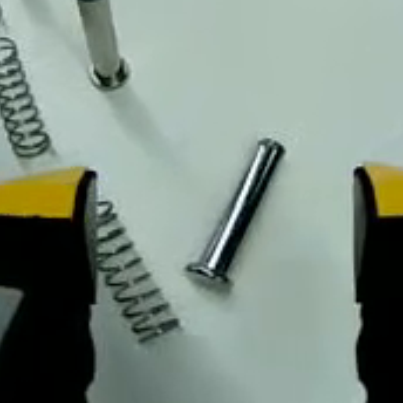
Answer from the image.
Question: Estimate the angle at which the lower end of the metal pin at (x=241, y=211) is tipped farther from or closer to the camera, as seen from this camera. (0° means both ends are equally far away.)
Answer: 20 degrees closer to the camera.

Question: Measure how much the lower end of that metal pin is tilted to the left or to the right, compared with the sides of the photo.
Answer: 27 degrees to the left.

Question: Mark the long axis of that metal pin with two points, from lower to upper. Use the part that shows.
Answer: (x=205, y=280) and (x=274, y=141)

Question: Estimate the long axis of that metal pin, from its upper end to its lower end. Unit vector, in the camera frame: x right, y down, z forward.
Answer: x=-0.44, y=0.84, z=-0.31

